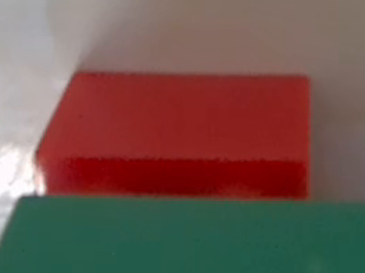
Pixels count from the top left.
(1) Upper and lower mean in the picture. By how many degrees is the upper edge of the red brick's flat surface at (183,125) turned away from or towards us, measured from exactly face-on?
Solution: 62° away
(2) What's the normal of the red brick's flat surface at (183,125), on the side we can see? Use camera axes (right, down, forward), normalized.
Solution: [-0.02, -0.88, -0.47]
